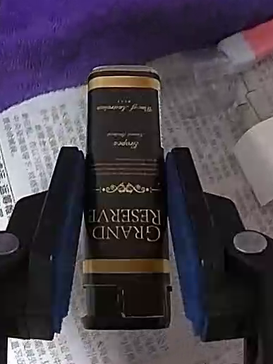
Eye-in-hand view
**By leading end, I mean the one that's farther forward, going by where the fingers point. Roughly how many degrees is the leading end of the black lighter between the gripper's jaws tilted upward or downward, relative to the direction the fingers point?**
43 deg up

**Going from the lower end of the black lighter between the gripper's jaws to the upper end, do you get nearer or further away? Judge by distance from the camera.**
further away

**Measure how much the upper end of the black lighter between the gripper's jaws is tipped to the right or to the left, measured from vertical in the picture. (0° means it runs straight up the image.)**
1 deg left

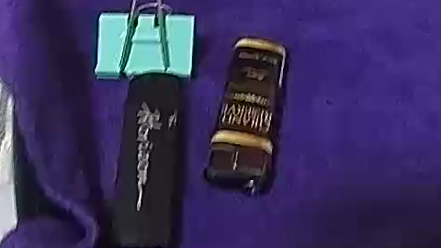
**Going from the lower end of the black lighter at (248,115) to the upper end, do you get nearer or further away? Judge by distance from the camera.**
further away

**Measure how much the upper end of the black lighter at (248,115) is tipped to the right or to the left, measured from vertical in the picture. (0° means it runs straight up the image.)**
11 deg right

